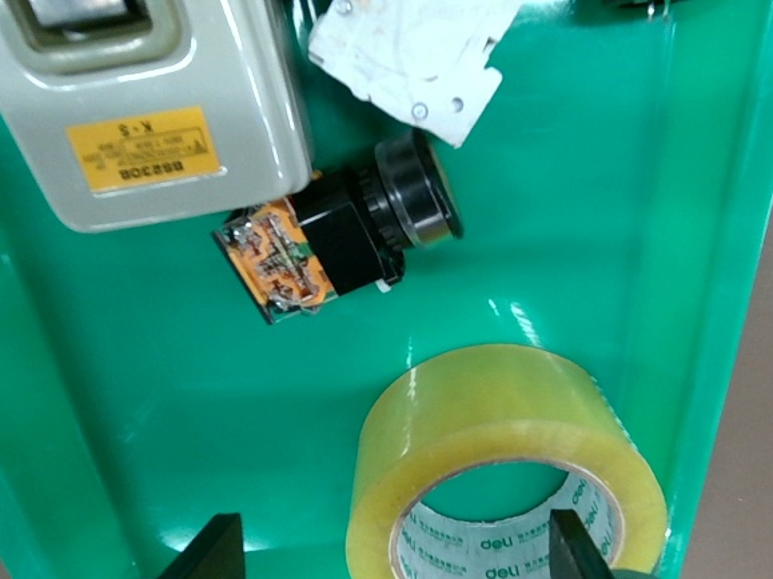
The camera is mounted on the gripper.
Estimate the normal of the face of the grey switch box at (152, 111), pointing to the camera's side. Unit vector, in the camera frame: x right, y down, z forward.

[0.07, 0.41, -0.91]

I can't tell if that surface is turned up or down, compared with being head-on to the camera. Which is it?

down

